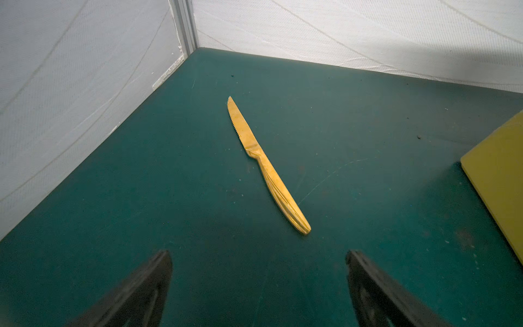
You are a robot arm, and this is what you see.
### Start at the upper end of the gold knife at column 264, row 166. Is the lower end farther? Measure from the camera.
no

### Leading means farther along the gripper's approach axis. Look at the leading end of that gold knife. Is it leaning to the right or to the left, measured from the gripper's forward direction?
left

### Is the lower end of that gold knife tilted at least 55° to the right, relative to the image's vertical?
no

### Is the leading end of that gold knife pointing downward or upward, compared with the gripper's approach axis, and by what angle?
24° up

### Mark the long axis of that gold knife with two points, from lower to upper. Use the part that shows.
column 306, row 235 and column 225, row 99

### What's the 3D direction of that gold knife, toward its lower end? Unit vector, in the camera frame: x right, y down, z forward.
[0.44, 0.70, -0.56]

